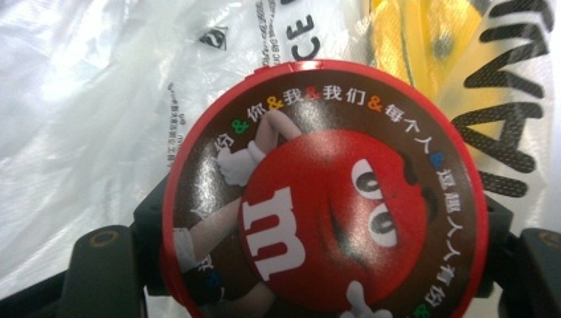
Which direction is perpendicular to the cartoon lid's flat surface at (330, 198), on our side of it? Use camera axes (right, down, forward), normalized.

(0.01, -0.10, -0.99)

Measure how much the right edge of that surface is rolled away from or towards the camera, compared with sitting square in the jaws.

0°.

